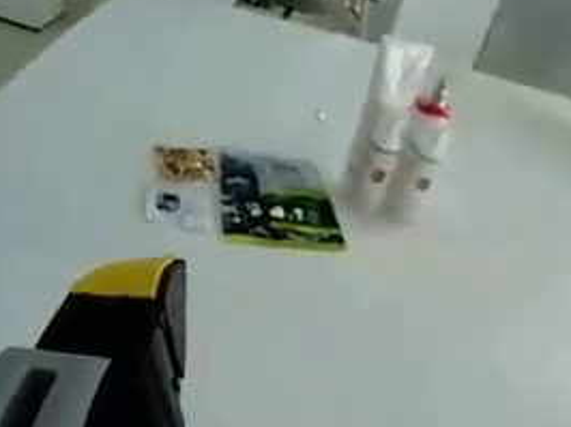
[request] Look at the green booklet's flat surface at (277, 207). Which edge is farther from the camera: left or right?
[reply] Right
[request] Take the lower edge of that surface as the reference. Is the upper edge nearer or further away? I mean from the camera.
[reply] Further away
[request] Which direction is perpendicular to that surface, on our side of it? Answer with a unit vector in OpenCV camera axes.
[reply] (0.21, -0.77, -0.60)
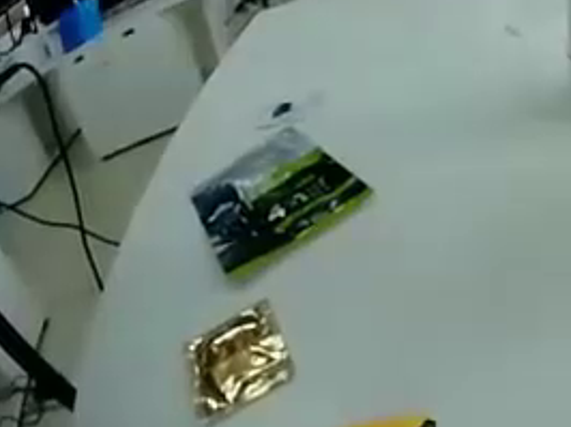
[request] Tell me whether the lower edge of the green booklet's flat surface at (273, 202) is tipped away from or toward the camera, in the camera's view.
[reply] Toward
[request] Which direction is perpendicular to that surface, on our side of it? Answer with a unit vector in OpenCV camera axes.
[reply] (-0.38, -0.75, -0.55)
